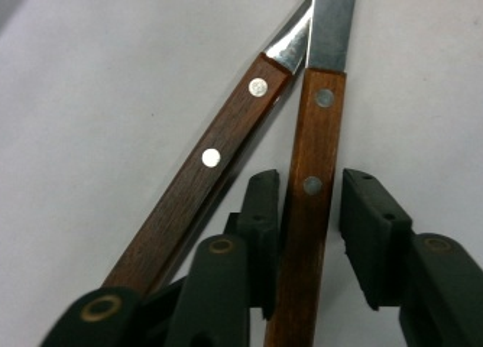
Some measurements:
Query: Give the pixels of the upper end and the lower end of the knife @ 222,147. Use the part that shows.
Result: 315,5 and 125,296
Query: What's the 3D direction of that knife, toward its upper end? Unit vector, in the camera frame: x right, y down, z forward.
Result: [0.54, -0.84, -0.09]
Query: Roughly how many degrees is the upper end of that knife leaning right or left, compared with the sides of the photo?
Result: 33° right
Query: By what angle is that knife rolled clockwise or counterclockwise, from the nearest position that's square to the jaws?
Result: 34° clockwise
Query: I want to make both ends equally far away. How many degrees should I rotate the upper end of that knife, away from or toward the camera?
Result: turn it 4° away from the camera
